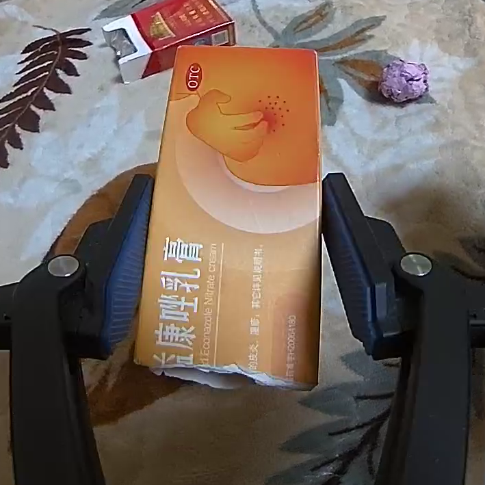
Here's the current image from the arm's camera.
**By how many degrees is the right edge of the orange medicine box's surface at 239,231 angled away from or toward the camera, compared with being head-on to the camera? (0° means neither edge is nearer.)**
Away from the camera by 3 degrees

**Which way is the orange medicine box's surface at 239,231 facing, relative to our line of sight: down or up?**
Up

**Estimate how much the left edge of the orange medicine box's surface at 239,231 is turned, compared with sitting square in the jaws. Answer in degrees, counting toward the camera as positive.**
2

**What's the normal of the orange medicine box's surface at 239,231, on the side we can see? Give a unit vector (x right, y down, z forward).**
[0.05, -0.21, -0.98]

